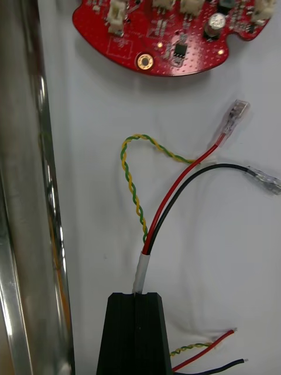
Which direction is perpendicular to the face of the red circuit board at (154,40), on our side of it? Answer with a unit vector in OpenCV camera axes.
[0.01, 0.15, -0.99]

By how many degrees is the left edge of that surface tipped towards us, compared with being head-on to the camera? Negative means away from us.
4

